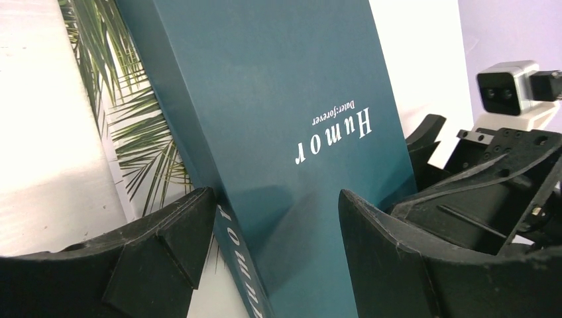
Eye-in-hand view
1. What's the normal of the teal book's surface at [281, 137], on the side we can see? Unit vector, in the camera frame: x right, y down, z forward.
x=0.62, y=-0.01, z=-0.79
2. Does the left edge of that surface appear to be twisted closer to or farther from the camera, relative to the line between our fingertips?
Closer
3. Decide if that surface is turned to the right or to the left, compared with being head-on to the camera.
Right
